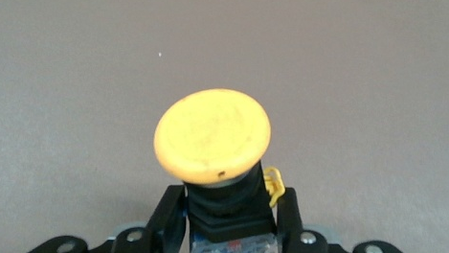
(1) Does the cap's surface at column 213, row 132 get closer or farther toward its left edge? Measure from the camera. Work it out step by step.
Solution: Normal (right, down, forward): [-0.12, -0.63, -0.77]
Result: farther
